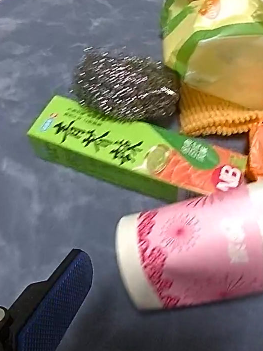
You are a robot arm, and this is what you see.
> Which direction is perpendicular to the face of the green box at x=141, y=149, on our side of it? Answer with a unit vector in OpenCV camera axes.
[-0.05, -0.52, -0.85]
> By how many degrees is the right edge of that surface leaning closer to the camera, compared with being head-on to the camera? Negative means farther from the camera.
1
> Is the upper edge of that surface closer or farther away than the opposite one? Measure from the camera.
farther away
